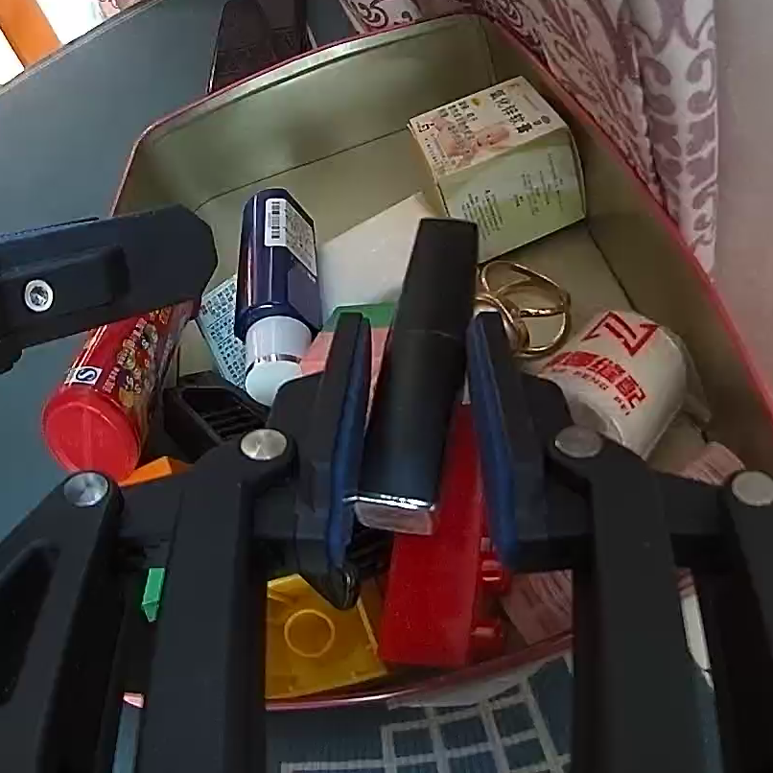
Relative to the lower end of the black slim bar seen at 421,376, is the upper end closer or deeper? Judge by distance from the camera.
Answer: Deeper
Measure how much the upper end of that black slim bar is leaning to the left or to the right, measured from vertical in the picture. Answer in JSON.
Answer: {"direction": "right", "degrees": 13}
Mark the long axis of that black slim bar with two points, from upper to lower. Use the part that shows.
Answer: 456,220 and 383,530
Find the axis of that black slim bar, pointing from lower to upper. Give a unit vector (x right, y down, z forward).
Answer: x=0.23, y=-0.84, z=0.50
